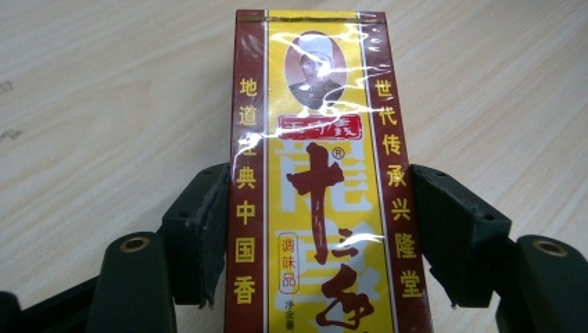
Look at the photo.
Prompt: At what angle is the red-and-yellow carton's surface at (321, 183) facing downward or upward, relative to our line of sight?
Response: Upward by 14°.

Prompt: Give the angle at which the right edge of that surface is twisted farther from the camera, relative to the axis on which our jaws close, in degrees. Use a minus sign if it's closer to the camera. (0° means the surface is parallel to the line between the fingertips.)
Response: 3

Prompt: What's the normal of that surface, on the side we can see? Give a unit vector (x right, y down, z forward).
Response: [0.05, -0.29, -0.95]

